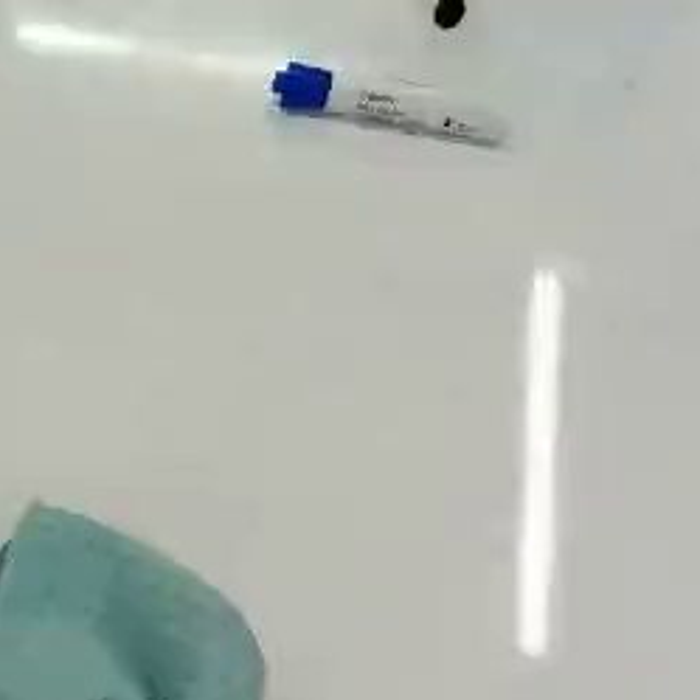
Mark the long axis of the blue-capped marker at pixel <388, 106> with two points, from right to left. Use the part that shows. <509, 131> and <271, 84>
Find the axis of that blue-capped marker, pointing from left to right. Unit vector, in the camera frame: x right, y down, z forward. x=0.95, y=0.22, z=0.23
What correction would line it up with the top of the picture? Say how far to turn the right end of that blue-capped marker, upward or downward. turn it up by 11 deg
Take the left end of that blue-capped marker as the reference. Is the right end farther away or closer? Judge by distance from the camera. farther away
